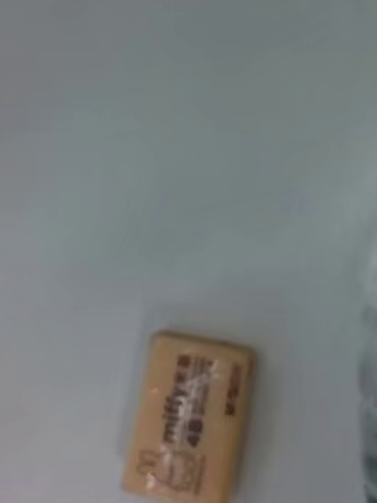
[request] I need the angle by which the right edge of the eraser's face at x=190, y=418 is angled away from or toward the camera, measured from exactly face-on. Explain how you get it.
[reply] Normal (right, down, forward): [-0.20, -0.04, -0.98]
Result: 11 degrees toward the camera
